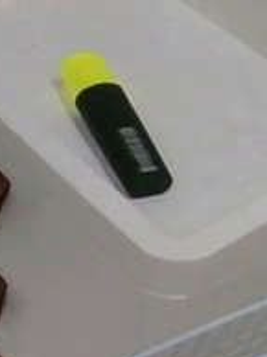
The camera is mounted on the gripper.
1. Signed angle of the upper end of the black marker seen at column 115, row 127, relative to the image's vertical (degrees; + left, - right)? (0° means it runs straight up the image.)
30
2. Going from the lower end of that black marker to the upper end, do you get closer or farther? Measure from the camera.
Farther.
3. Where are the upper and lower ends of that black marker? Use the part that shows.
column 72, row 53 and column 155, row 197
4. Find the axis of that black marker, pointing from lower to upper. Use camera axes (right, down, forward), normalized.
x=-0.39, y=-0.65, z=0.65
